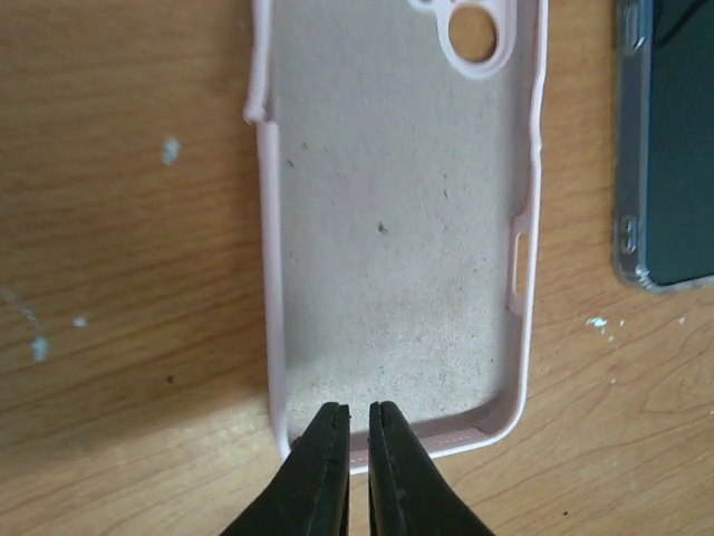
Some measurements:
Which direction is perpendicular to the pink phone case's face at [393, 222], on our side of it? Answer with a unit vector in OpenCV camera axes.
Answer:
(0.33, 0.11, -0.94)
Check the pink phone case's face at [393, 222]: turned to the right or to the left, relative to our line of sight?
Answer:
To the right
